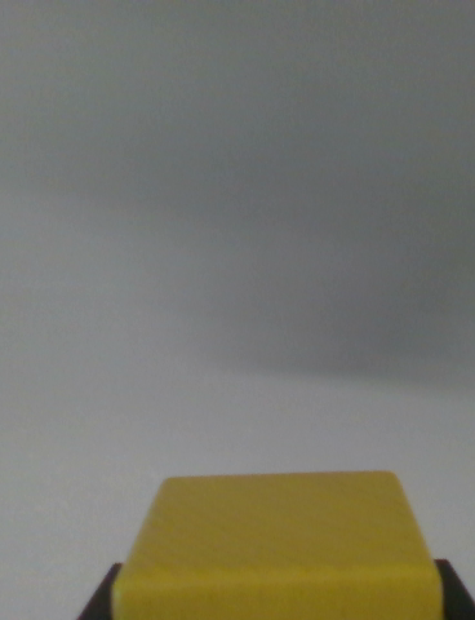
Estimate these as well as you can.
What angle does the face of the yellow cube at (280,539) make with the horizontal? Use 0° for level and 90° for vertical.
86°

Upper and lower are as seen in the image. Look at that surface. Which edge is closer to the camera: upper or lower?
the lower edge

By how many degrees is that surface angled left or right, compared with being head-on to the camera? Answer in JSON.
{"direction": "left", "degrees": 2}

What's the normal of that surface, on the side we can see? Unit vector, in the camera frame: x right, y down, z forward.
[-0.03, -0.99, -0.17]

